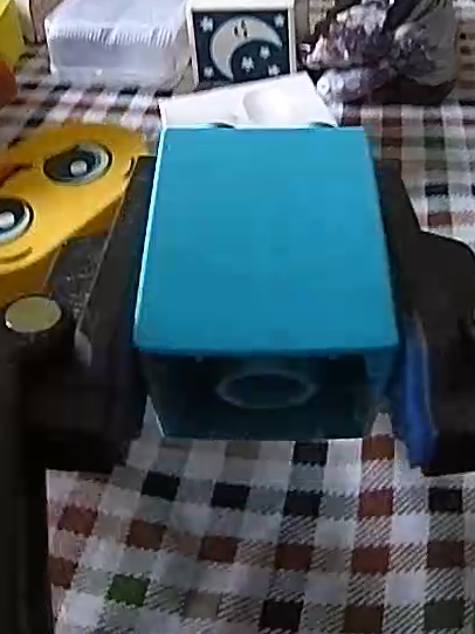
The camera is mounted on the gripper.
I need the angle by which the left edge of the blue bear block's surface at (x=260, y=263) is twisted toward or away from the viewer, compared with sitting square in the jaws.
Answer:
away by 2°
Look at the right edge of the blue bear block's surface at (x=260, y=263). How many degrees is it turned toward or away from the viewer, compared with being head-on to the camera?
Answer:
toward by 2°
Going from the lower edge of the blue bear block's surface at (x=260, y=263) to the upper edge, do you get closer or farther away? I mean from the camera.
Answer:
farther away
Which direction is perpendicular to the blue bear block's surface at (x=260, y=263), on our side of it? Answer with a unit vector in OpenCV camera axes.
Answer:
x=-0.05, y=-0.50, z=-0.87
